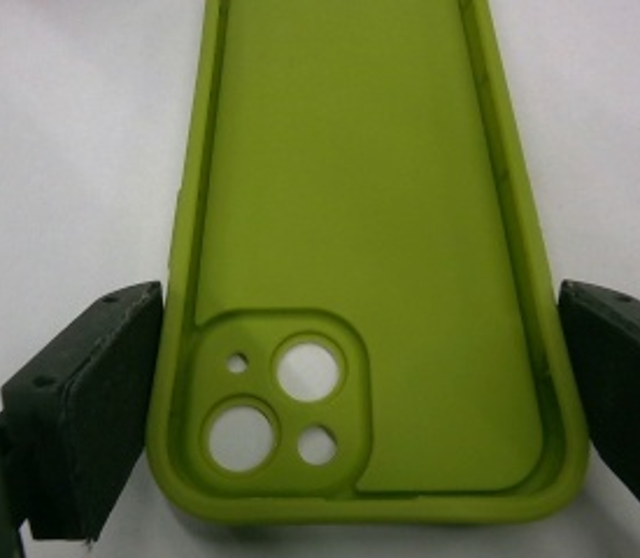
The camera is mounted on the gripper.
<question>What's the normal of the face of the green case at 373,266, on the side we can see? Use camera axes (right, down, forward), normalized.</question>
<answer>x=0.02, y=-0.43, z=-0.90</answer>
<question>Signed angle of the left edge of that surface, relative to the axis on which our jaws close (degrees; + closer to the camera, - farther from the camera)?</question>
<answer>0</answer>
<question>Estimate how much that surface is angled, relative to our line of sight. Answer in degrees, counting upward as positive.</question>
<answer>27</answer>
